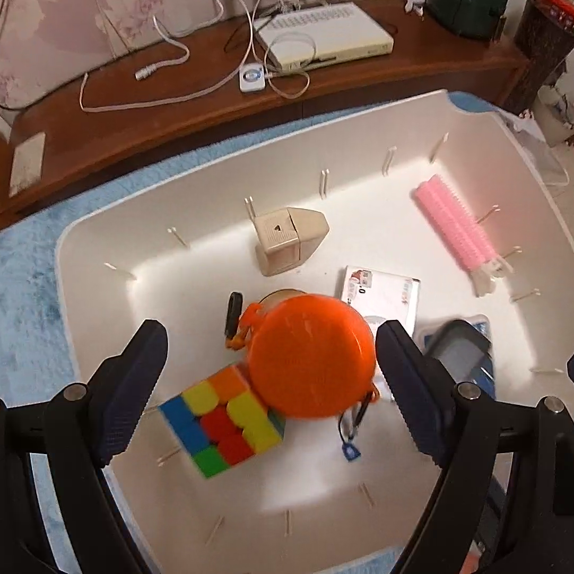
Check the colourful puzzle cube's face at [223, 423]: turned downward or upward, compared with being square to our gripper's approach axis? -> Up
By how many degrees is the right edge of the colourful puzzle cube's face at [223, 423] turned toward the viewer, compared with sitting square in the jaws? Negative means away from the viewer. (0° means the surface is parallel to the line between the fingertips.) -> 5
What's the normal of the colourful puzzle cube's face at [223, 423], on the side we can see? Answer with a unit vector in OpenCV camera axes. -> [-0.02, -0.20, -0.98]
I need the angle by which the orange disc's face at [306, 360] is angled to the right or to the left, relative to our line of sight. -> 6° left
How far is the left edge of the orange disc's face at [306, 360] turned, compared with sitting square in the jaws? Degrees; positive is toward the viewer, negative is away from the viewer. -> -13
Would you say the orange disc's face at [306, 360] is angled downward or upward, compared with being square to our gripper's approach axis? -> Up
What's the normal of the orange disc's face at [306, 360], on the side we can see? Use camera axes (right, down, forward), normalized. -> [-0.16, -0.05, -0.99]
